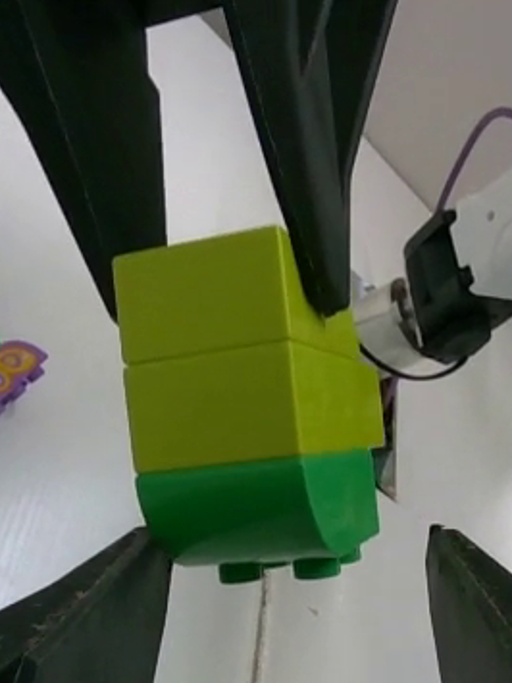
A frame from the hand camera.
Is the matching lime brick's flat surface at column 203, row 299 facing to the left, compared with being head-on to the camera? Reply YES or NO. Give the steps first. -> Normal (right, down, forward): x=-0.36, y=-0.17, z=-0.92
Result: YES
